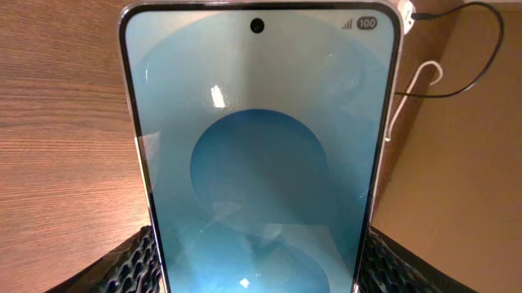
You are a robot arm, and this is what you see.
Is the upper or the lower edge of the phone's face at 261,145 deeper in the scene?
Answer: lower
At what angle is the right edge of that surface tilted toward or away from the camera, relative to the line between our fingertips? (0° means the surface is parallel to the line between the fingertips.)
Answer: 0°
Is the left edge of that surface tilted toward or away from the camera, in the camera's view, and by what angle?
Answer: away by 1°
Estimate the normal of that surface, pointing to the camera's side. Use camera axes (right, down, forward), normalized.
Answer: x=-0.01, y=0.33, z=-0.94
